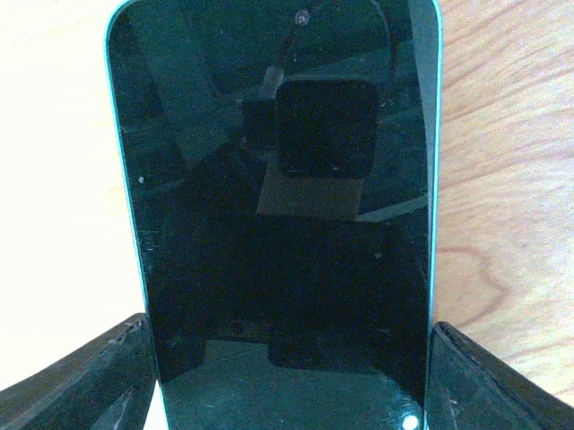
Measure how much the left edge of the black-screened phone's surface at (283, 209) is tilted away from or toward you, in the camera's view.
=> 4° away from me
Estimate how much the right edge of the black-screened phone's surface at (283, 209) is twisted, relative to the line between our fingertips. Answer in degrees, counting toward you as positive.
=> 2
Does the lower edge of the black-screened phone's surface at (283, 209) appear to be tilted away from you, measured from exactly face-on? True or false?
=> true
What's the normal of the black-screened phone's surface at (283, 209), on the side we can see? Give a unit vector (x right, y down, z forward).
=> x=-0.06, y=0.16, z=-0.98
